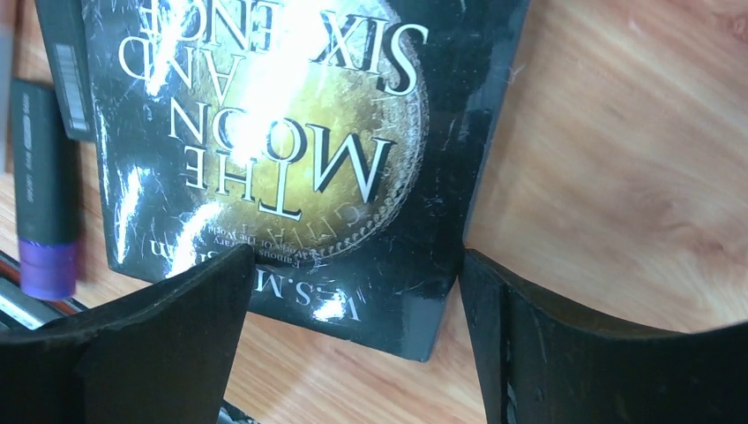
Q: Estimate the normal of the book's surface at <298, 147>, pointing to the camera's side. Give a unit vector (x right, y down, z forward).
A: x=-0.18, y=0.33, z=-0.92
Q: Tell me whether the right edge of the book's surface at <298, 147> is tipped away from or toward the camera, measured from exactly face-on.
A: toward the camera
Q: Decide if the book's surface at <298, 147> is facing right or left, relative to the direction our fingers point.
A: left
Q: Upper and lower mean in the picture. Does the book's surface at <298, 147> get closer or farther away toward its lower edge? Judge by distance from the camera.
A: farther away
